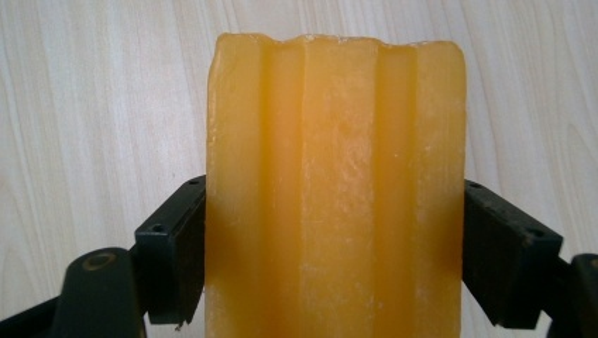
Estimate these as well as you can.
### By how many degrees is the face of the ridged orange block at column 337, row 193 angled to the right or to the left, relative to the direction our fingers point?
2 degrees left

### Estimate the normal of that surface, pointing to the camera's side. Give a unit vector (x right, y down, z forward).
(-0.02, -0.02, -1.00)

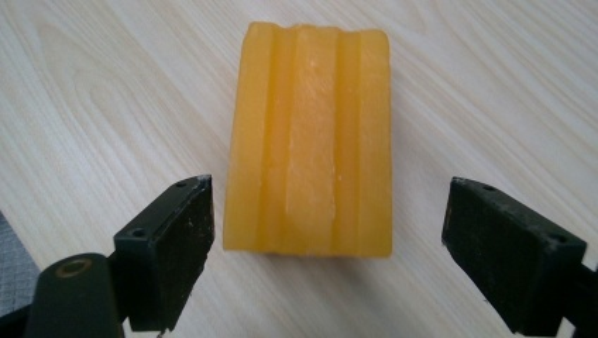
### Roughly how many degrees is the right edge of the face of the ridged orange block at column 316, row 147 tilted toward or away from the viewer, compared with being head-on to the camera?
5 degrees away

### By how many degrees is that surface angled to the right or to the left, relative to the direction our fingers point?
1 degree right

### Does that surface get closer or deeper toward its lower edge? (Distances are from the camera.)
closer

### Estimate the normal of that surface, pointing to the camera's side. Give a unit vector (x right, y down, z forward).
(0.02, -0.21, -0.98)

